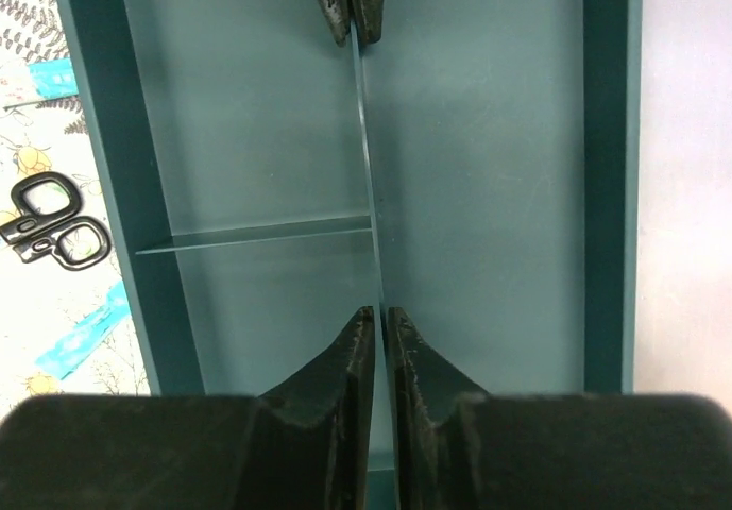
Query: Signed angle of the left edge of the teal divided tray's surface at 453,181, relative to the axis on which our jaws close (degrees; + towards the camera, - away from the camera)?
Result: 2
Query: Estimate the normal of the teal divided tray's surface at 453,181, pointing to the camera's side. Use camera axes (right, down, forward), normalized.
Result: (-0.01, 0.21, -0.98)
